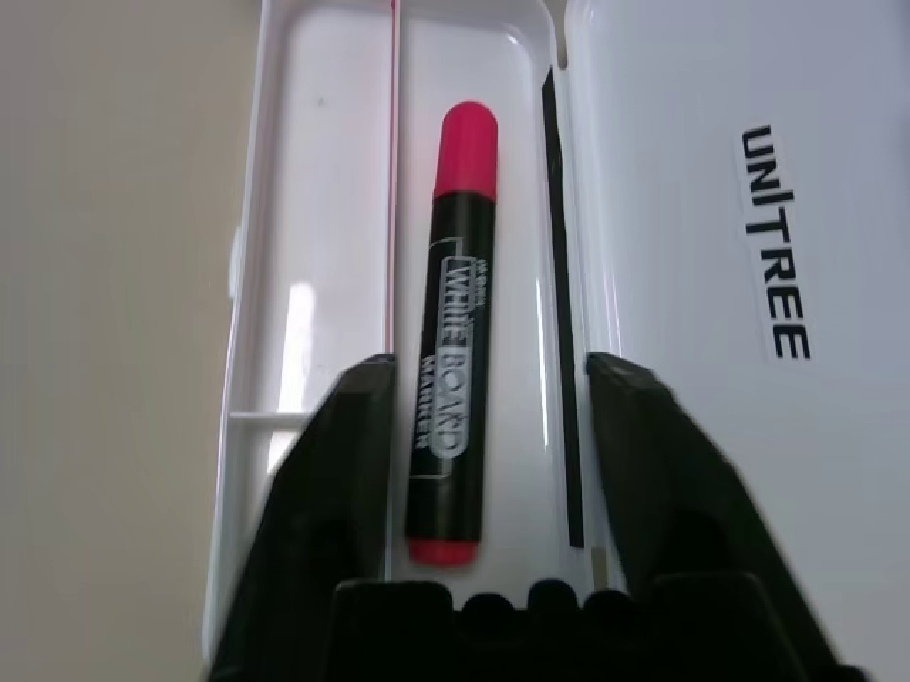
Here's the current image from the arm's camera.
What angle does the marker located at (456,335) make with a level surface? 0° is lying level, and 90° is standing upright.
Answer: 1 deg
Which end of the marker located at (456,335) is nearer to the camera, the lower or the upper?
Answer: The lower end
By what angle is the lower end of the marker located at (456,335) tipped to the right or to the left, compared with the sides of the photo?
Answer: 3 deg to the left
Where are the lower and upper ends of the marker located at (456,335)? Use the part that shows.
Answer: (443,566) and (468,102)
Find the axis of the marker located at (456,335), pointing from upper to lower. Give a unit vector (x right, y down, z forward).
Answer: x=-0.05, y=0.96, z=-0.27
